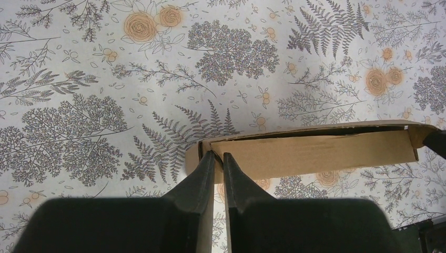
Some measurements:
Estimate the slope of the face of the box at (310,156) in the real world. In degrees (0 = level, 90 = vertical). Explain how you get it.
Normal (right, down, forward): (0.23, -0.06, -0.97)
Up: (0.22, -0.08, -0.97)
Result: 1°
